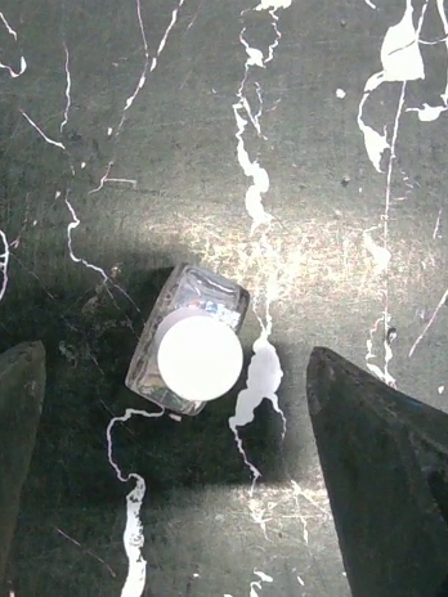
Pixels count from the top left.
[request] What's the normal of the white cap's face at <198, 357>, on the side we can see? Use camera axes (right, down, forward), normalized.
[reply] [0.14, 0.04, -0.99]
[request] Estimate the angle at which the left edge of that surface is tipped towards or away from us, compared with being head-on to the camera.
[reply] Towards by 6°.
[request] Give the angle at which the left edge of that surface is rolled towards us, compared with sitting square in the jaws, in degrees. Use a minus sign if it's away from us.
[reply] 4
